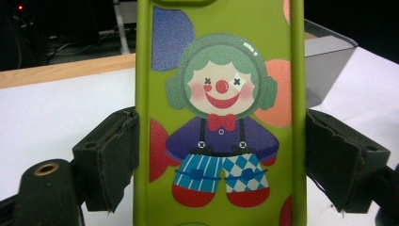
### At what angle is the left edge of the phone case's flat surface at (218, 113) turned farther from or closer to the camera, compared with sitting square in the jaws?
Farther from the camera by 2°.

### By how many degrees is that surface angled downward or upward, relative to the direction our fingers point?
Upward by 22°.

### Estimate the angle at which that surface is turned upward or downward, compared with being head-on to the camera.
Upward by 5°.

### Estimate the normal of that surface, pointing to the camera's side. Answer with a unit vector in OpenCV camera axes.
[-0.03, -0.08, -1.00]

